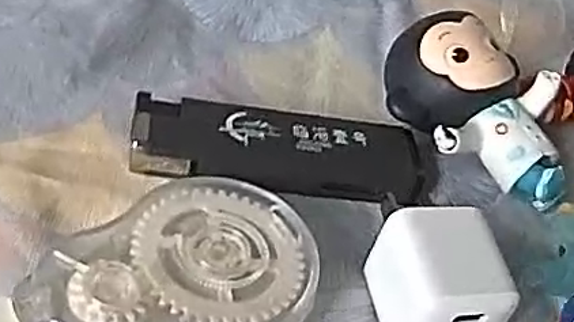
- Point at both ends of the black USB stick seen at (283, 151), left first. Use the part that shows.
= (130, 126) and (436, 173)
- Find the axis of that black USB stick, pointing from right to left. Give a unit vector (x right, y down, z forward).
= (-0.97, -0.15, -0.19)
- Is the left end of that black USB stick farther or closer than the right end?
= closer
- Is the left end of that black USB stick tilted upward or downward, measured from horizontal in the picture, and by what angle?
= 9 degrees up
